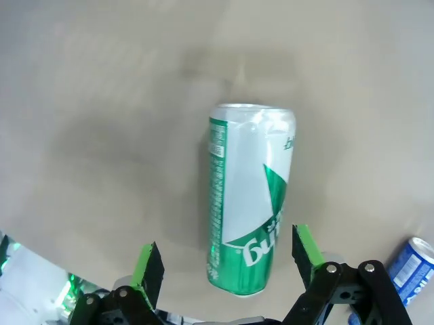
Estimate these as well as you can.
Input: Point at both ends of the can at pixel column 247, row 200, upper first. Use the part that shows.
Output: column 259, row 104 and column 232, row 295
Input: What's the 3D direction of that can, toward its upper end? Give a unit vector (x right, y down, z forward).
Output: [0.09, -0.96, -0.25]
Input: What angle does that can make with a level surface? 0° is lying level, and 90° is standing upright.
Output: 3°.
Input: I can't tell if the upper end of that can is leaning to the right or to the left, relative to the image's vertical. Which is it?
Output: To the right.
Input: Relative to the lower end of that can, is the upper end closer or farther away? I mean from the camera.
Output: Closer.
